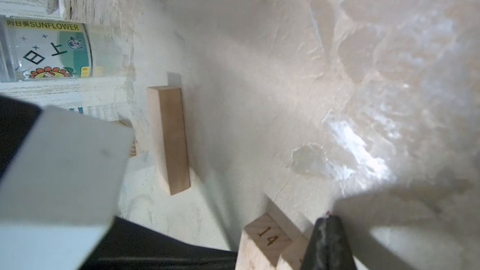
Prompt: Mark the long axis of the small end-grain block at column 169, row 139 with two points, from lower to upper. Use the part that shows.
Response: column 178, row 193 and column 160, row 86

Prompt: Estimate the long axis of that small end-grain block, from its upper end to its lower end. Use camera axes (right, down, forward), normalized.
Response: x=0.13, y=0.95, z=0.28

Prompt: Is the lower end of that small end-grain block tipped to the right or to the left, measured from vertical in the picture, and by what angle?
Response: 9 degrees right.

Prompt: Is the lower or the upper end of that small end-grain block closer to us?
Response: Upper.

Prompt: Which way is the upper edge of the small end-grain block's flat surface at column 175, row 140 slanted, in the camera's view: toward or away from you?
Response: Toward.

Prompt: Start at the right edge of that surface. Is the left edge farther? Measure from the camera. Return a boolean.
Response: False

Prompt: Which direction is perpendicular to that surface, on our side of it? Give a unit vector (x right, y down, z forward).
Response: x=0.52, y=0.21, z=-0.83

